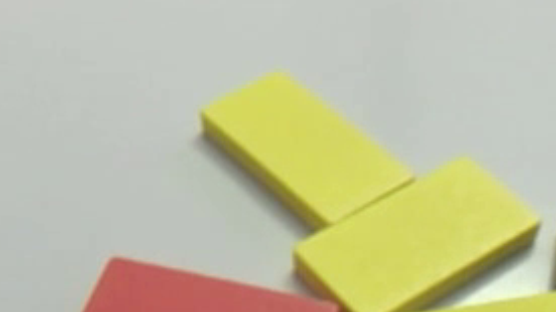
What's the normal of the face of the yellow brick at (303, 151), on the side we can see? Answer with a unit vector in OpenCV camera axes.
[-0.02, -0.70, -0.71]
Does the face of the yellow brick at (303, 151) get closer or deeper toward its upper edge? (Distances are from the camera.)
Deeper
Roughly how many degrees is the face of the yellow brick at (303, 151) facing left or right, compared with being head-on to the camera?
0°
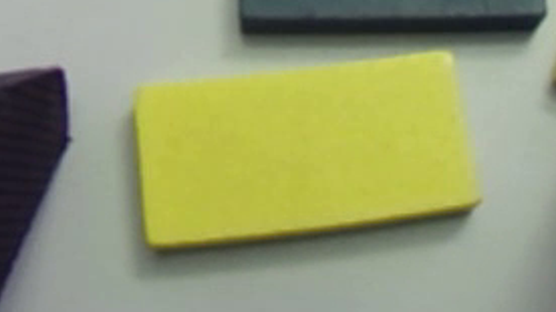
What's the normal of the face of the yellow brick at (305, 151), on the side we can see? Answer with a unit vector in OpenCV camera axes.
[0.00, -0.21, -0.98]
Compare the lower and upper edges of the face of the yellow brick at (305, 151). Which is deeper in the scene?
The upper edge
